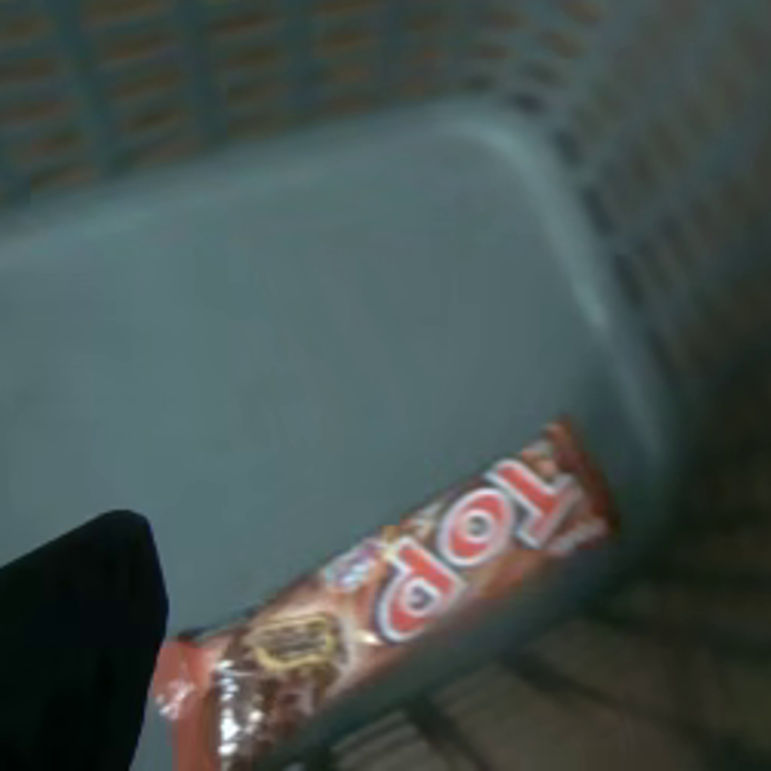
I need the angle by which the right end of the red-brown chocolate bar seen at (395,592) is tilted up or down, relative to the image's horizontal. up by 33 deg
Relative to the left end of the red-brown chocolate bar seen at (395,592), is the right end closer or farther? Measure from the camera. farther
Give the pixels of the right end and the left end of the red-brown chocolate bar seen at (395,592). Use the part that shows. (592,465) and (165,740)
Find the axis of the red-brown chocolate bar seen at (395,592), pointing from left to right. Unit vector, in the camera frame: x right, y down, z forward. [0.86, -0.45, 0.22]
